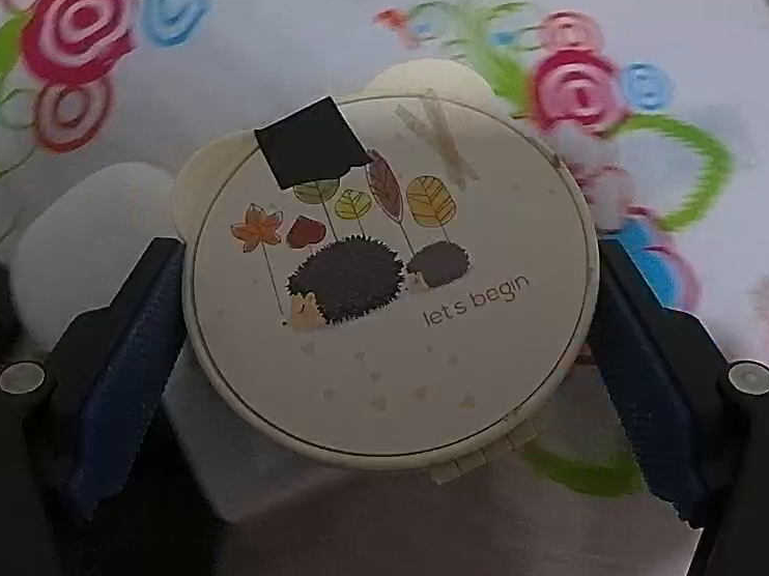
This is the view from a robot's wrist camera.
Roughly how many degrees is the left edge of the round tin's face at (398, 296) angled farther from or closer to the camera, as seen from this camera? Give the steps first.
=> Normal (right, down, forward): [-0.13, -0.35, -0.93]
Result: farther from the camera by 7°
